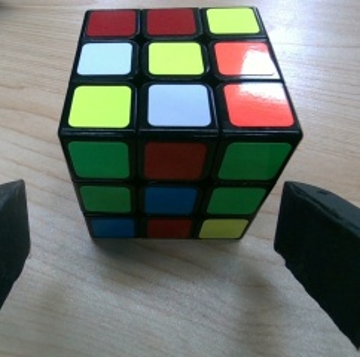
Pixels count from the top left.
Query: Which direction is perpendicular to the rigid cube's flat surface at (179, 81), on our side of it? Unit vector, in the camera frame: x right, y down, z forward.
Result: (0.10, -0.55, -0.83)
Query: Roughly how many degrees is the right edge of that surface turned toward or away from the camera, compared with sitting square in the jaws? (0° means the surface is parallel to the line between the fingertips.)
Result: Toward the camera by 3°.
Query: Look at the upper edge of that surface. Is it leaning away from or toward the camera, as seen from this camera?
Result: Away from the camera.
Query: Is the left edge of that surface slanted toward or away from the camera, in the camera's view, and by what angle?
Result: Toward the camera by 7°.
